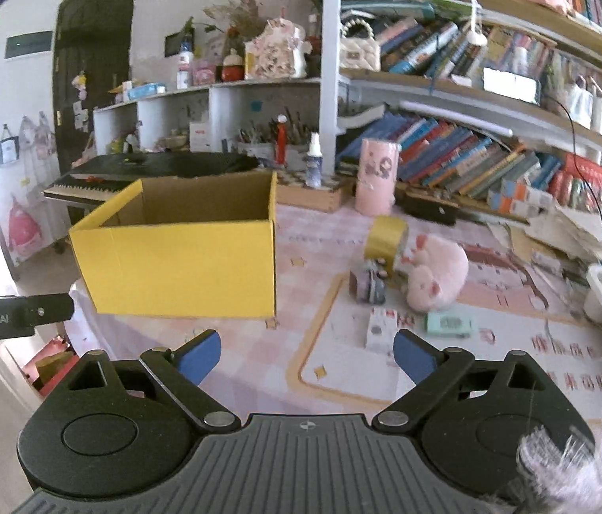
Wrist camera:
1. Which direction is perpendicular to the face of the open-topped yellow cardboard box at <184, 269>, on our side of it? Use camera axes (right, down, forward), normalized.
[0.07, 0.50, -0.86]
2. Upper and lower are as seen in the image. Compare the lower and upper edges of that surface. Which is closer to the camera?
The upper edge
